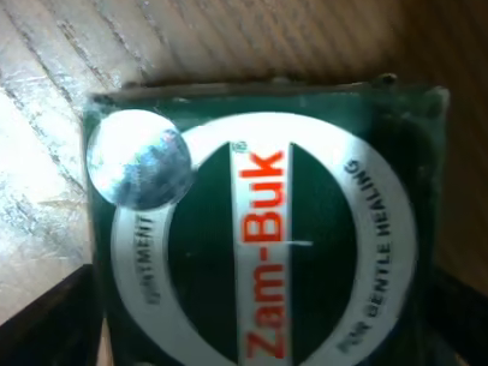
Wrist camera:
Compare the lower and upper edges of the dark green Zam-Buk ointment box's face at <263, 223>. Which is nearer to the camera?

upper

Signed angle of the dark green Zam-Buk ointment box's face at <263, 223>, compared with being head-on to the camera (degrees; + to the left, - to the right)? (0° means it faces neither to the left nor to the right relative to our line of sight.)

-5

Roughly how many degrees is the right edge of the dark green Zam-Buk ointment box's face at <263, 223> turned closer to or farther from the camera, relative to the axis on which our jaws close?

farther by 1°

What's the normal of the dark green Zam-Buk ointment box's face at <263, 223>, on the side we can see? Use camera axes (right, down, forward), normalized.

x=0.04, y=0.27, z=-0.96

